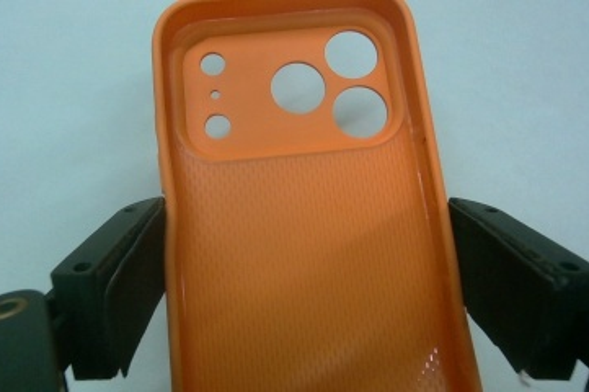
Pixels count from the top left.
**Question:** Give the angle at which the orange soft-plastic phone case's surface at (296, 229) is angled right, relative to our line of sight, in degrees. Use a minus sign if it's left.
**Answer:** 2

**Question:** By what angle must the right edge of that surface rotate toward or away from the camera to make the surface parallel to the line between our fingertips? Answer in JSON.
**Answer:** {"turn": "away", "degrees": 2}

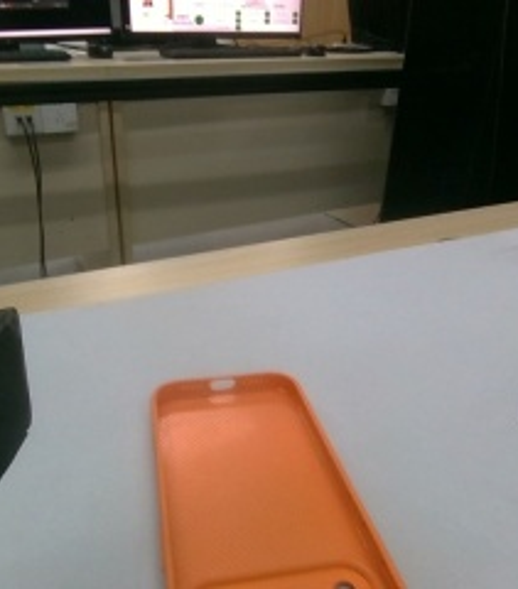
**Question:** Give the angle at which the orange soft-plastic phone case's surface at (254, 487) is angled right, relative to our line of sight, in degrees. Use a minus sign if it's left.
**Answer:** 2

